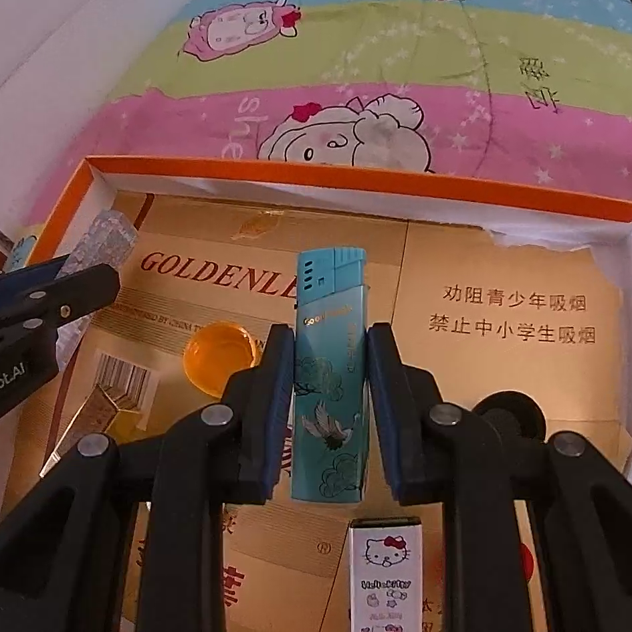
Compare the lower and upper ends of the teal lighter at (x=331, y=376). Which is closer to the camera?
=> lower
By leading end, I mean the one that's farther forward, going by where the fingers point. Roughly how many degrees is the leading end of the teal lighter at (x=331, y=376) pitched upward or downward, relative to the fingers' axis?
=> 47° up
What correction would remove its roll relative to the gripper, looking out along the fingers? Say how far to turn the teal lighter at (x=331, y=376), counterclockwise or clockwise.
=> turn it 1° CW
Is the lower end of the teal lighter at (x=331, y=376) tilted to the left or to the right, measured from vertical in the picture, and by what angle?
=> 1° right
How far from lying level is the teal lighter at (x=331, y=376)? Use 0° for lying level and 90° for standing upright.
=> 6°
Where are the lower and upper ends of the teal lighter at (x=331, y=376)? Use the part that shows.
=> (x=332, y=504) and (x=329, y=246)
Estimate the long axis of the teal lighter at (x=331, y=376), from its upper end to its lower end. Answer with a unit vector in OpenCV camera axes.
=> x=0.00, y=0.96, z=-0.28
